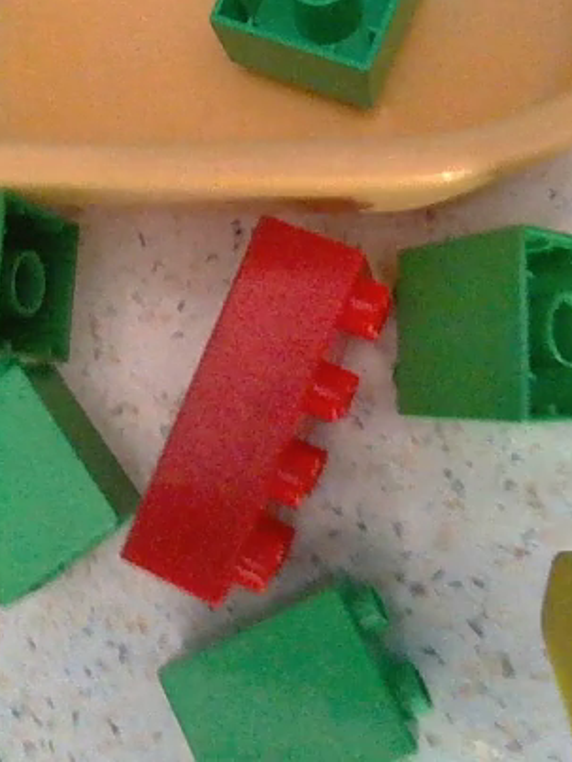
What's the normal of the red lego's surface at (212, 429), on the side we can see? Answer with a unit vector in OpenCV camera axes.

[-0.14, 0.14, -0.98]

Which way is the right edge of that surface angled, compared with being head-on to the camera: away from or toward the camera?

toward the camera

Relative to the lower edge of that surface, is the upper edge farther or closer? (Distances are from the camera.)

closer

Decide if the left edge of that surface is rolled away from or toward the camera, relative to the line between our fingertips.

away from the camera

